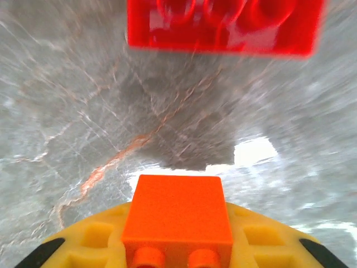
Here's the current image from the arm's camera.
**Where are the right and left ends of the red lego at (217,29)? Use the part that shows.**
(318,32) and (127,26)

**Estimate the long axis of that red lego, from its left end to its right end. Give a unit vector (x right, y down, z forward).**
(1.00, 0.04, -0.03)

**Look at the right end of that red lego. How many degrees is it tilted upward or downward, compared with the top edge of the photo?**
Downward by 2 degrees

